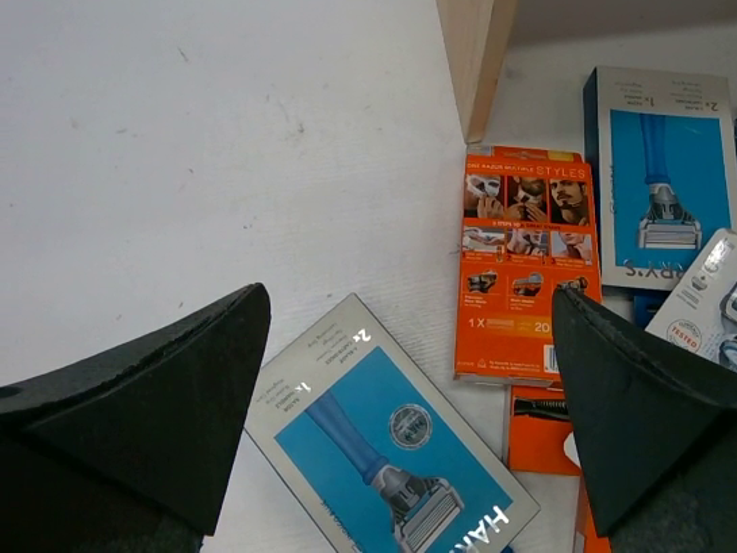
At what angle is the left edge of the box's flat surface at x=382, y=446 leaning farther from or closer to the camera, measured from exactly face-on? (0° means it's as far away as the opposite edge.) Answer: 3° farther
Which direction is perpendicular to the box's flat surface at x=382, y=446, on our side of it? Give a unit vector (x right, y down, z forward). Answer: (-0.07, -0.24, -0.97)
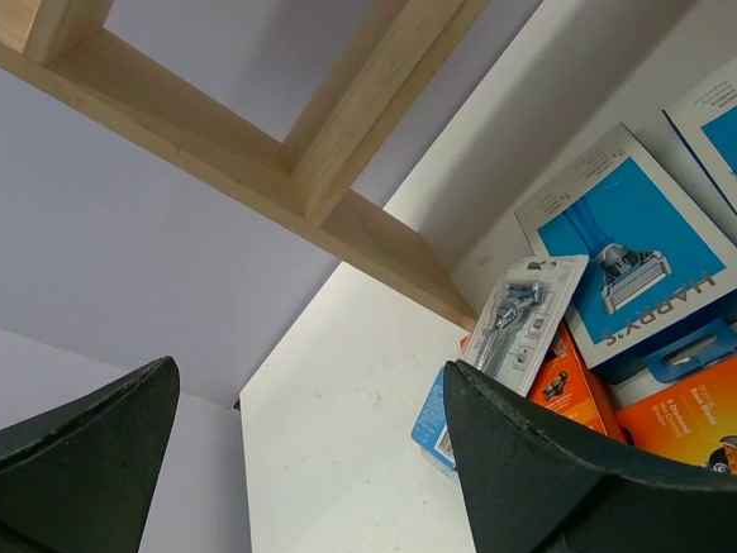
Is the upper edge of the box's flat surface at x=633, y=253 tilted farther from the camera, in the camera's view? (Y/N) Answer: Y
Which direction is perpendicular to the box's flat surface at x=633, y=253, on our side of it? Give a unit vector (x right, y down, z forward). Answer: (-0.77, -0.43, -0.48)
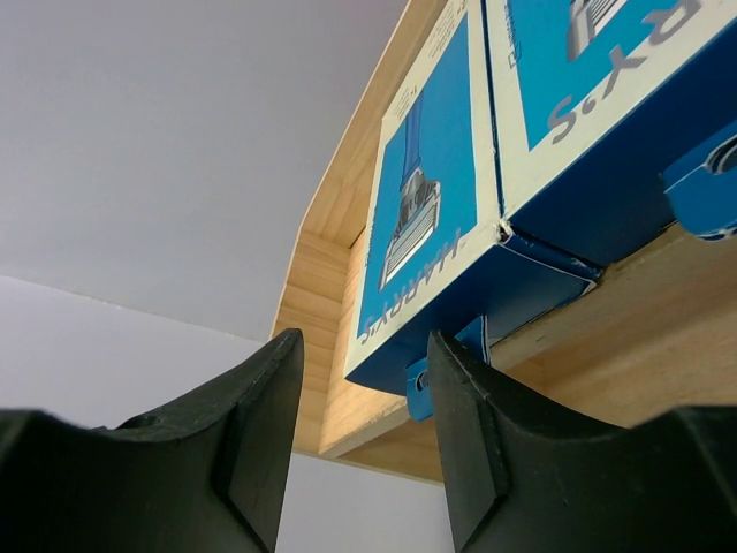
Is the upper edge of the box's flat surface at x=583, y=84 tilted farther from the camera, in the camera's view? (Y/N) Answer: Y
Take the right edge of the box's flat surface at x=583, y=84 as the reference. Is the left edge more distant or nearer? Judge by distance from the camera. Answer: more distant
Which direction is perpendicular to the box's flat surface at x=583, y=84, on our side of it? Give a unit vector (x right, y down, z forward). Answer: (-0.90, -0.33, -0.29)
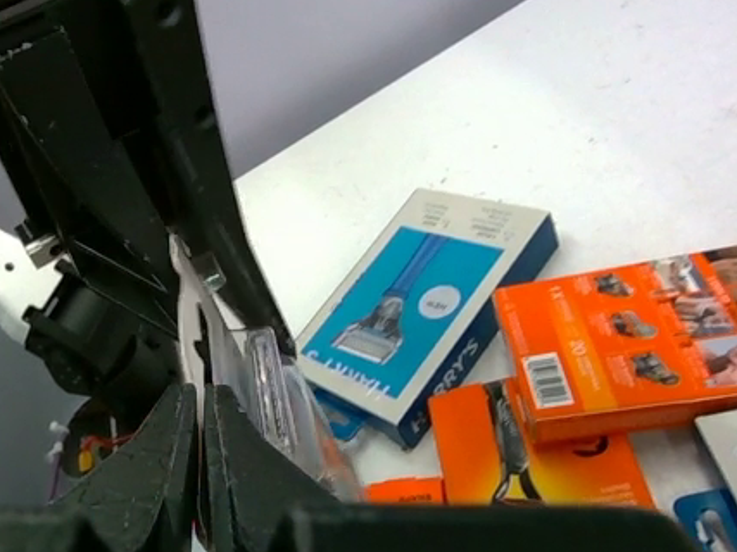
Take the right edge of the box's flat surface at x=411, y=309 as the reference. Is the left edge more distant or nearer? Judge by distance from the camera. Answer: more distant
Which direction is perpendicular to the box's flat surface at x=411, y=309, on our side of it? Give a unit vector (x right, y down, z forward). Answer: (-0.36, -0.63, -0.69)
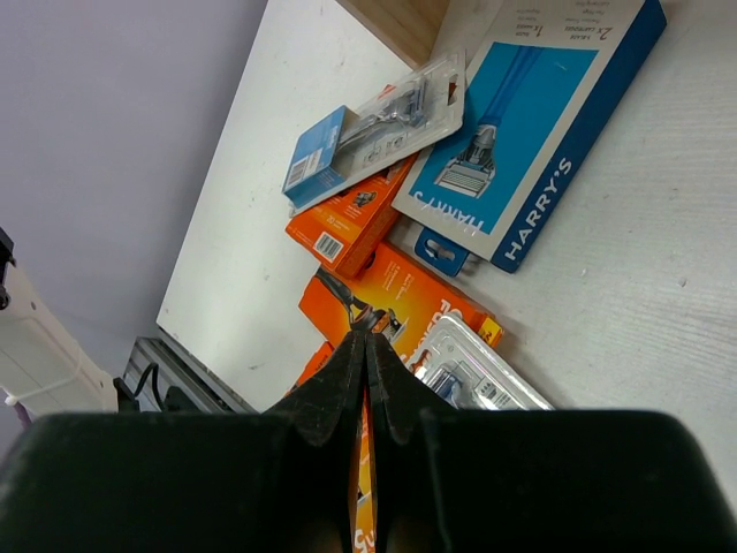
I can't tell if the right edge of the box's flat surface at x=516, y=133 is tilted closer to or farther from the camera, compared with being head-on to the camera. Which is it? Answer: closer
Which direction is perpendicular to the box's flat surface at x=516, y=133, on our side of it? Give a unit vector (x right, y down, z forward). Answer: (-0.69, -0.27, -0.67)
